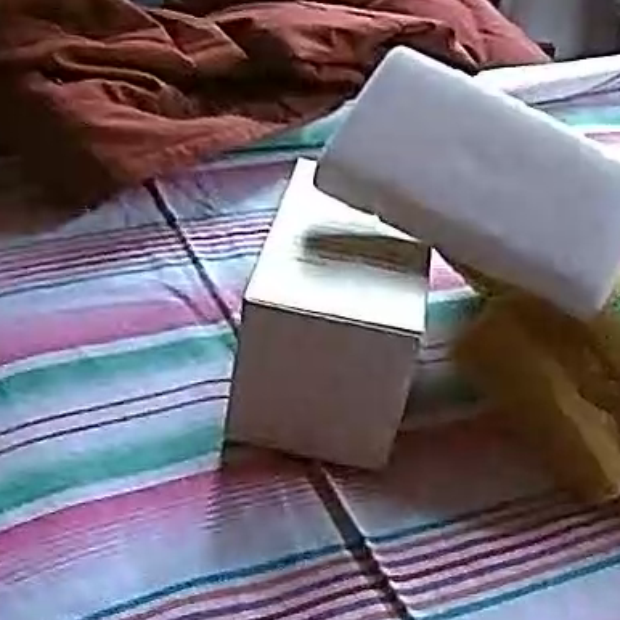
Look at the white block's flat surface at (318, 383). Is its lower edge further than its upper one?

yes

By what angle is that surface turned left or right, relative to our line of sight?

left by 8°

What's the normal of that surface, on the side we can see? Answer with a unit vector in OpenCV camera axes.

[-0.13, 0.51, -0.85]

